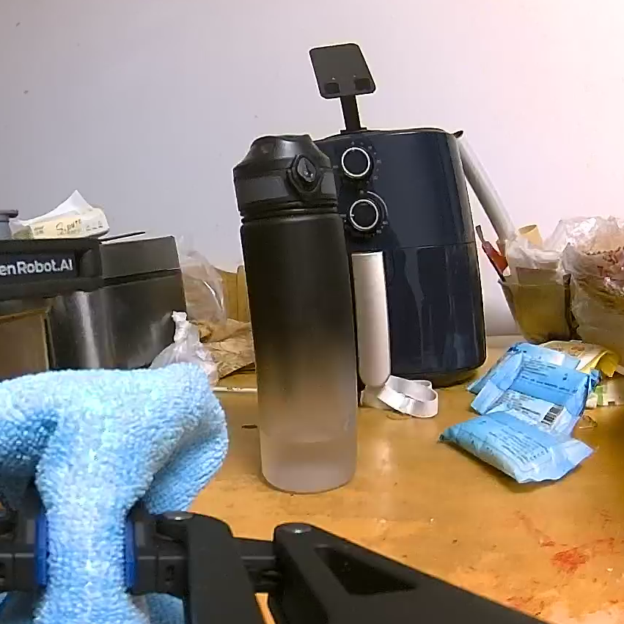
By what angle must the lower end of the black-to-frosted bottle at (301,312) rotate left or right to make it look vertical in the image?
Turn it 5° left.
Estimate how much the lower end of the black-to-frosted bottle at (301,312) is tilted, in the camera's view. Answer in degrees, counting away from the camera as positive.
9
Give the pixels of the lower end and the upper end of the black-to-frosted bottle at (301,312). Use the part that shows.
(307,492) and (279,135)
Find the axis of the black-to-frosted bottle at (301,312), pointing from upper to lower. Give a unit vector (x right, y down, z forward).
[0.07, 0.99, 0.15]
